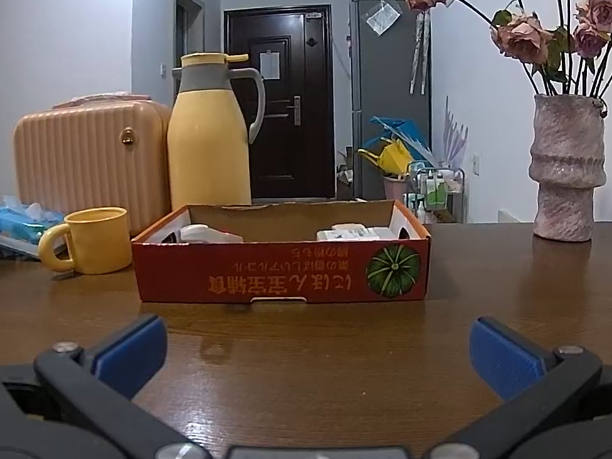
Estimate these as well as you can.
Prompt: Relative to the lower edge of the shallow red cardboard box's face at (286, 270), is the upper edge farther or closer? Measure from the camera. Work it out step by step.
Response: Normal (right, down, forward): [-0.03, 0.29, -0.96]
Result: closer

